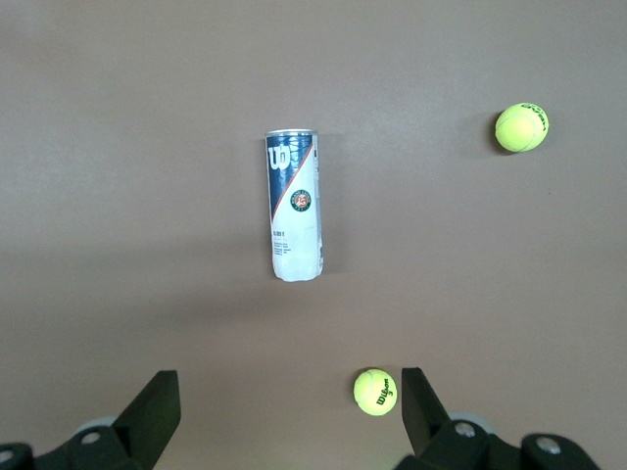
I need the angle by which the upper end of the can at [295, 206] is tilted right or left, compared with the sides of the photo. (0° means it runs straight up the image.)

Left by 2°

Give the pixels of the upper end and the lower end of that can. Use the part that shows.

[292, 129] and [297, 281]

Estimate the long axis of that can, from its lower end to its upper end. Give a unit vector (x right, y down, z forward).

[-0.03, -0.99, -0.17]

